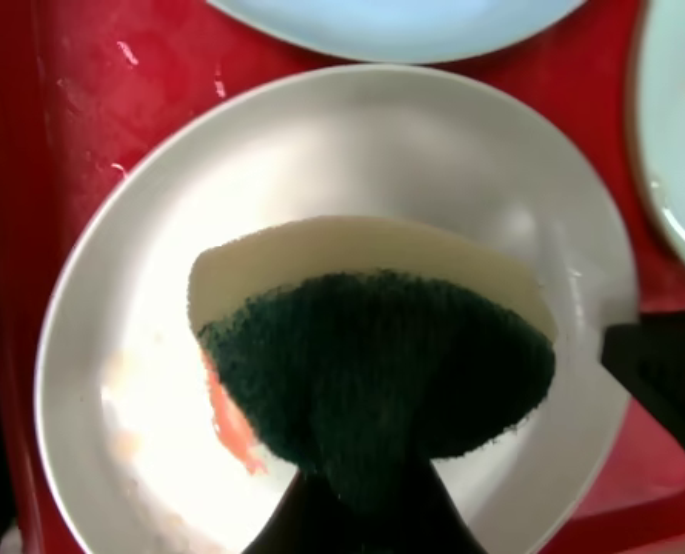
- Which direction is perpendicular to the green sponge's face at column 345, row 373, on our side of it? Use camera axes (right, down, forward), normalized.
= [0.07, 0.16, -0.98]
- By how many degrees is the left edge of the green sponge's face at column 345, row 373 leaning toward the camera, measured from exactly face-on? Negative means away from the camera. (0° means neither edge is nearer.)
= 5
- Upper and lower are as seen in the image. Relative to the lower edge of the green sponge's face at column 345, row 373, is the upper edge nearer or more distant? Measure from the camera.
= Nearer
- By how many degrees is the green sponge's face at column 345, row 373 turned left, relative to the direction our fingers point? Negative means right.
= -7
